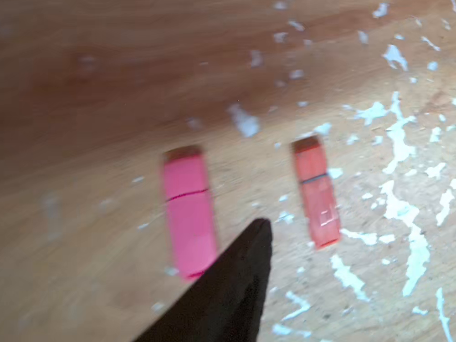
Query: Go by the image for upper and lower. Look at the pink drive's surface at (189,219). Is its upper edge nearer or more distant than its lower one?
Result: nearer
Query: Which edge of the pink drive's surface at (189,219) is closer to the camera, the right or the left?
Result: right
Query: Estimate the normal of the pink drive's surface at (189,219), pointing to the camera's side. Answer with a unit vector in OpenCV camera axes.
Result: [-0.17, 0.24, -0.96]
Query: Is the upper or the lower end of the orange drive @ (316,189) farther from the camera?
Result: lower
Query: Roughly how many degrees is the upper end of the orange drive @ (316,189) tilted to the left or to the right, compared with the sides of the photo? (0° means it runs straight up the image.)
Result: left by 13°
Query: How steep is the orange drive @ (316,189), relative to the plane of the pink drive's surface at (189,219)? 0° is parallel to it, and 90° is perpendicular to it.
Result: 0°
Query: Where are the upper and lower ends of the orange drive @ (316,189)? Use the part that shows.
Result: (304,138) and (329,245)
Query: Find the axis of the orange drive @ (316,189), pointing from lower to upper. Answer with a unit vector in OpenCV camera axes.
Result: [-0.28, -0.94, -0.18]
